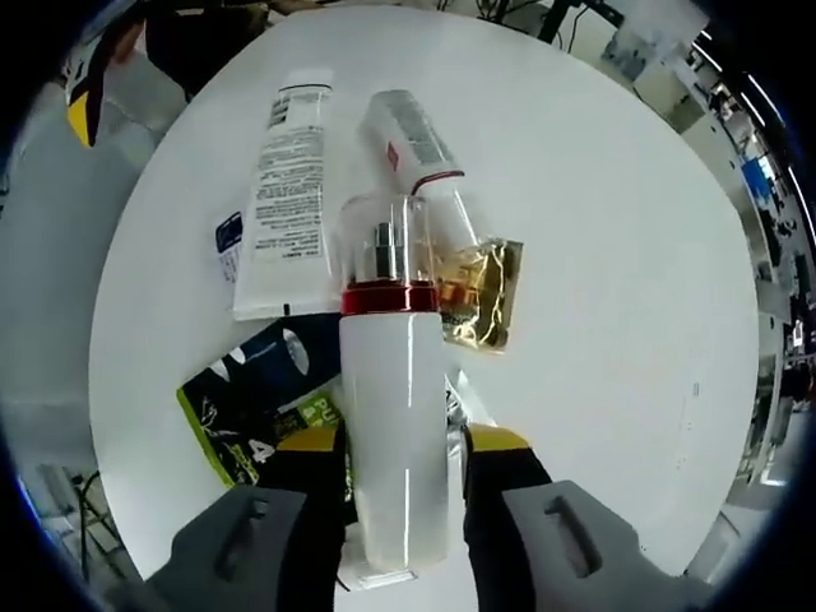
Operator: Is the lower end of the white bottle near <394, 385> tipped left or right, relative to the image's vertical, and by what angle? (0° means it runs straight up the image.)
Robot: Right by 3 deg
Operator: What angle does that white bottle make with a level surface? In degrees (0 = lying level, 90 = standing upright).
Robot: 4 deg
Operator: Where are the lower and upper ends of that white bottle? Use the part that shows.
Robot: <406, 570> and <387, 195>
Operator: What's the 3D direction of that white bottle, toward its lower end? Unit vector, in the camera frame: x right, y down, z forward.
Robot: x=0.06, y=0.97, z=-0.23
